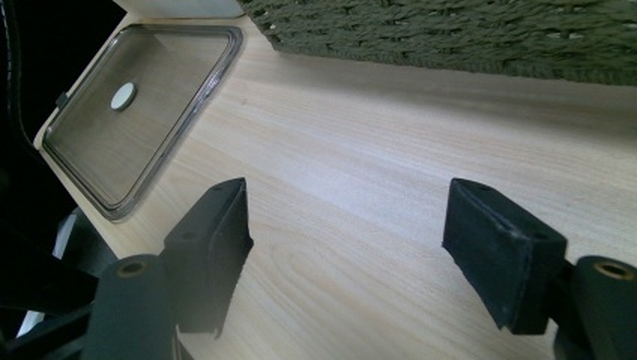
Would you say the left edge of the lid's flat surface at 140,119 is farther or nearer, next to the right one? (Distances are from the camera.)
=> farther
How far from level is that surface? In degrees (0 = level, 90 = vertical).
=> 1°
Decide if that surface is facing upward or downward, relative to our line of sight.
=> up
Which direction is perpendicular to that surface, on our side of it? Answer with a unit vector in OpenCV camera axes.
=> (-0.48, -0.42, -0.77)
